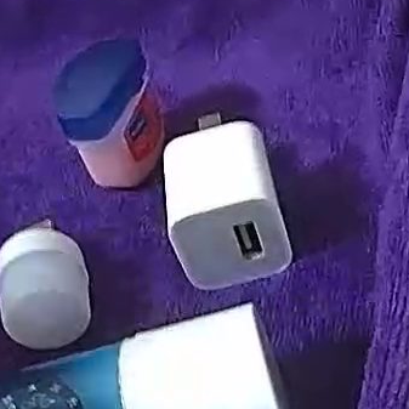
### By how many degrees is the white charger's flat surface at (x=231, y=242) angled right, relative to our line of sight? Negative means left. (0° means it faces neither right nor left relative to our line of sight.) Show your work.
Normal (right, down, forward): x=0.05, y=0.65, z=-0.76
Result: 6

